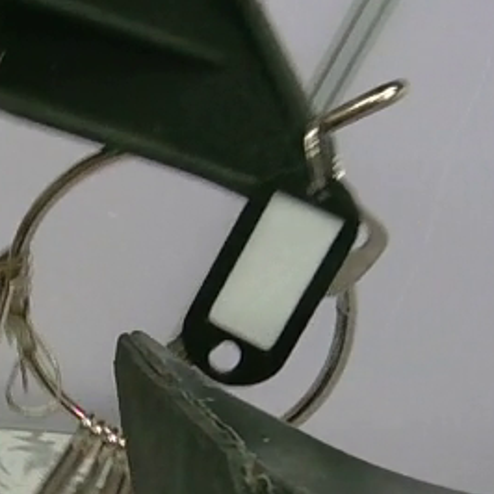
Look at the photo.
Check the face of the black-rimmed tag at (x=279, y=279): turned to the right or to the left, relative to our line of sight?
to the right

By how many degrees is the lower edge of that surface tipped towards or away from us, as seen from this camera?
towards us by 4°

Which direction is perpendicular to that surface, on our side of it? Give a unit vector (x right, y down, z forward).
x=0.26, y=-0.10, z=-0.96

